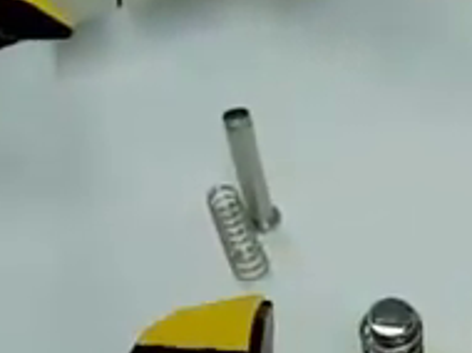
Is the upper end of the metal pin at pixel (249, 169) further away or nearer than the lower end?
nearer

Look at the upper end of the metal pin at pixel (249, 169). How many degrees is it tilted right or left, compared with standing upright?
0°

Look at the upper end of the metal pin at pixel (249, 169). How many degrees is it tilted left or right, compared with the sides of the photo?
left by 15°

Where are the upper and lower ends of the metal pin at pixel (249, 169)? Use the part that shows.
(234, 108) and (265, 230)

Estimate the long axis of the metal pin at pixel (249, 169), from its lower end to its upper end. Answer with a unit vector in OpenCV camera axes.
(-0.21, -0.78, -0.59)

